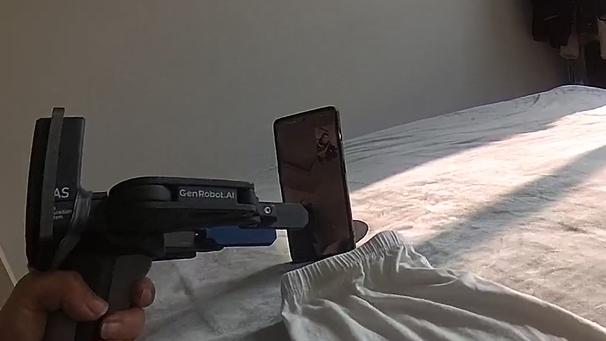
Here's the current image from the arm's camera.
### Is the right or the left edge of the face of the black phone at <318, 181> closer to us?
Right.

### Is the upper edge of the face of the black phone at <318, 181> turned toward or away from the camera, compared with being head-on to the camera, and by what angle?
Away by 1°.

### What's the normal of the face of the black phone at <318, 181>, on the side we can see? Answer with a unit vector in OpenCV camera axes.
(-0.41, -0.04, -0.91)

